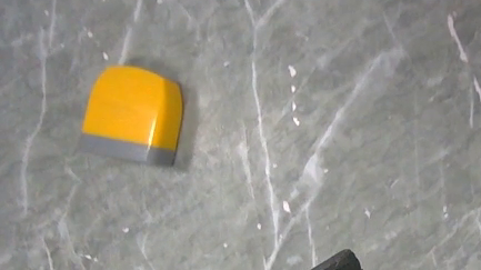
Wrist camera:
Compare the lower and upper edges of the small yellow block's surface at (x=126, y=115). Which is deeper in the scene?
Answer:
upper
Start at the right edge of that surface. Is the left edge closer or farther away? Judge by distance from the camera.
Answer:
farther away
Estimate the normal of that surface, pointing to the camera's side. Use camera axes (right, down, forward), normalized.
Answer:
x=-0.36, y=-0.17, z=-0.92
